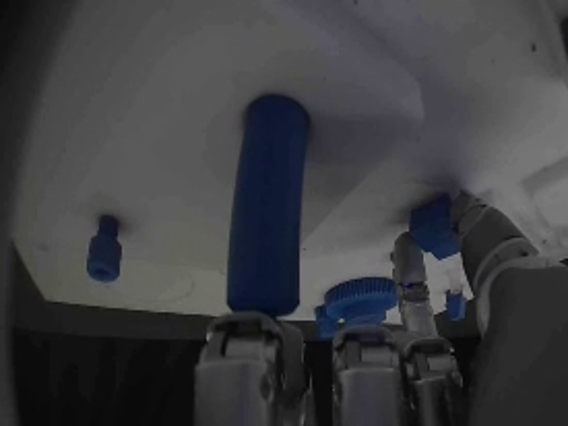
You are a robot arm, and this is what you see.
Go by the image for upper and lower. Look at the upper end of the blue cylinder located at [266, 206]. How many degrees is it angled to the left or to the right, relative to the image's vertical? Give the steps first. Ends: upper [280, 96]; lower [263, 315]
Result: 4 degrees to the right
